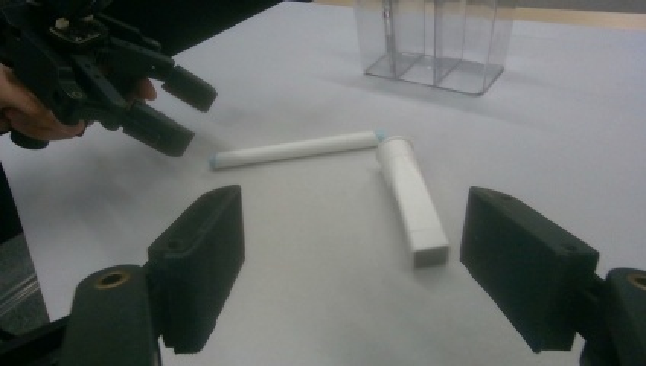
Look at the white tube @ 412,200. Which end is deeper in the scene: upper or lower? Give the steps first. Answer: Ends: upper 388,138; lower 437,264
Axis, lower to upper (right, down, forward): (-0.09, -0.69, 0.72)
Result: upper
